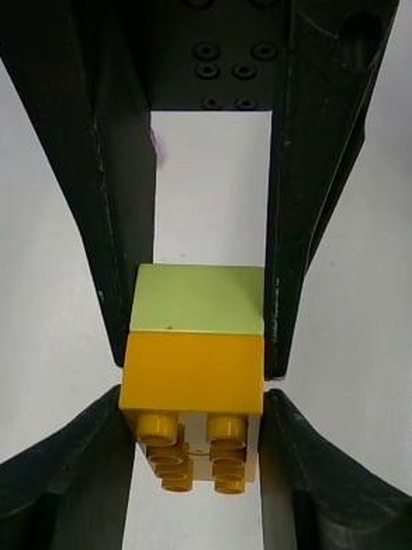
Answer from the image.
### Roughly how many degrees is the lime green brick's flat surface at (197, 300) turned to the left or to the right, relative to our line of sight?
left by 4°

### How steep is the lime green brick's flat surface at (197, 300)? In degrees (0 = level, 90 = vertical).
18°

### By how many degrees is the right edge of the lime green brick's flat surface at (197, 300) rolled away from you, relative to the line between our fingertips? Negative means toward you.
-2

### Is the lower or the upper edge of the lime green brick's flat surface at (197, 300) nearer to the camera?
lower

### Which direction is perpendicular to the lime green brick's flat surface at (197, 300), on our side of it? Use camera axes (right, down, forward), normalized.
(-0.05, -0.59, -0.81)

